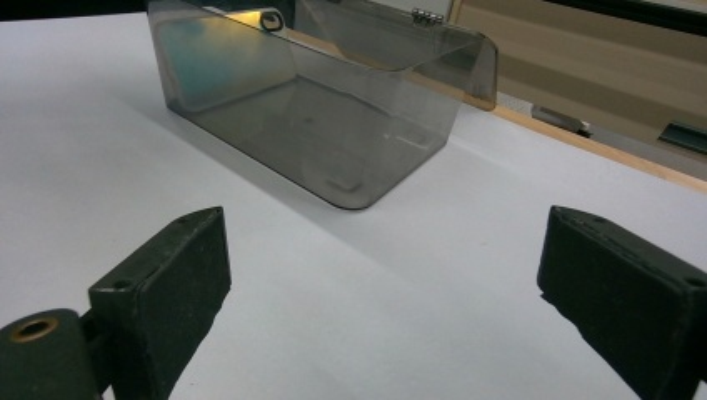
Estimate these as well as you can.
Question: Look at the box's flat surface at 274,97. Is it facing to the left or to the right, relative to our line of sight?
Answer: To the left.

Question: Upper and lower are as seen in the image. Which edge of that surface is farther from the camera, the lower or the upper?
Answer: The lower edge.

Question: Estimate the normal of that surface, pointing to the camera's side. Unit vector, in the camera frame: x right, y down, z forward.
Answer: [-0.57, 0.47, -0.67]

